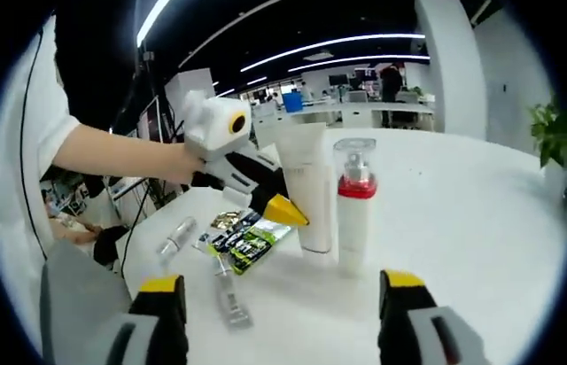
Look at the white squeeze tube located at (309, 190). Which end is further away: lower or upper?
the lower end
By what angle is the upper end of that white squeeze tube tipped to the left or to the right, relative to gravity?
2° to the left
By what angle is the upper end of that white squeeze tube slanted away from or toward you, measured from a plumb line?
5° away from me
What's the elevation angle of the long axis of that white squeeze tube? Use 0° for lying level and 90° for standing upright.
85°
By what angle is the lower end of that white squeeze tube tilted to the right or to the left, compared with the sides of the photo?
11° to the right
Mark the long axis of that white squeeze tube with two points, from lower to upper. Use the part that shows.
(321, 255) and (294, 125)
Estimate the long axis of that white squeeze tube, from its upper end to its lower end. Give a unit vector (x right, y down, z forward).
x=0.24, y=0.91, z=0.33
